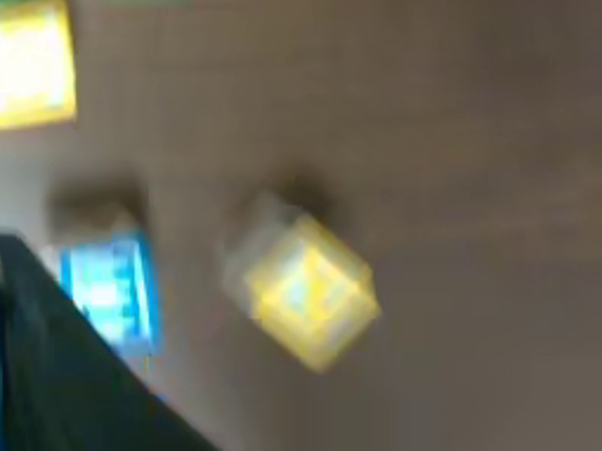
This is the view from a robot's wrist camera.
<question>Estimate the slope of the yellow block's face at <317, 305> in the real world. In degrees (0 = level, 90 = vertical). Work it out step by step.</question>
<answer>Normal (right, down, forward): (0.41, 0.32, -0.85)
Up: (0.42, 0.32, -0.85)
Result: 1°</answer>
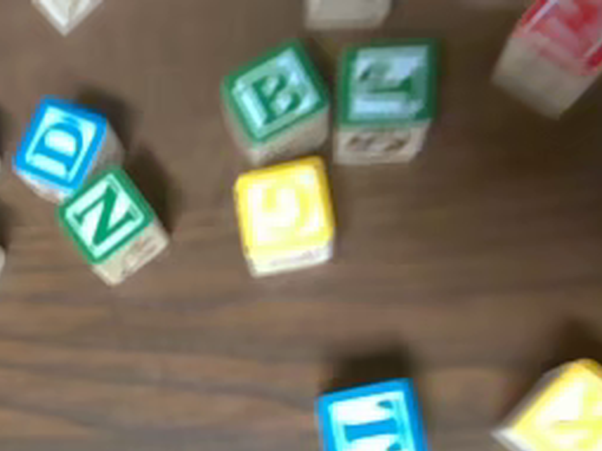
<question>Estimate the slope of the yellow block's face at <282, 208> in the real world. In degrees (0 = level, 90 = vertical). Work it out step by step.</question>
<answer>Normal (right, down, forward): (-0.02, -0.24, -0.97)
Up: (-0.03, -0.29, -0.96)
Result: 3°</answer>
